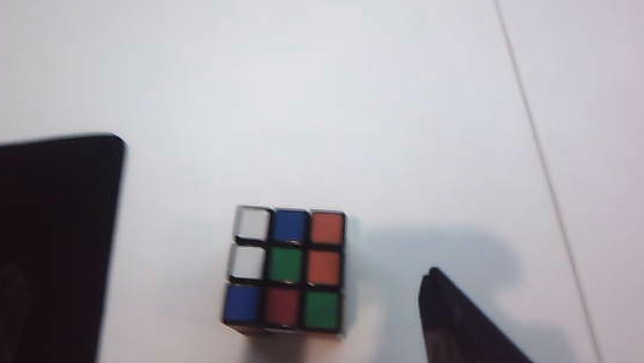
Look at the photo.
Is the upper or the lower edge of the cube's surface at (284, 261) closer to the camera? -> Lower.
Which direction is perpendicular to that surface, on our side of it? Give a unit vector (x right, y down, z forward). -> x=-0.06, y=-0.36, z=-0.93
